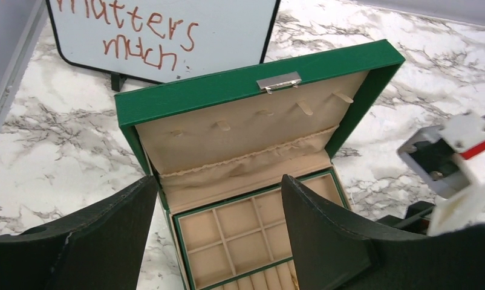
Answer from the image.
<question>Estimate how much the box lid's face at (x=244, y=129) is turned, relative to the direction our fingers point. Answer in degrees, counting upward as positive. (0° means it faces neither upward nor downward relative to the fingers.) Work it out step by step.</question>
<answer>Normal (right, down, forward): x=0.35, y=0.78, z=-0.51
Fingers: x=-0.04, y=-0.76, z=0.65
Result: -7</answer>
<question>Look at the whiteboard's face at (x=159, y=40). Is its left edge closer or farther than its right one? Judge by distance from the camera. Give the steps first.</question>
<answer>Normal (right, down, forward): x=-0.08, y=0.61, z=-0.78
Result: Farther.</answer>
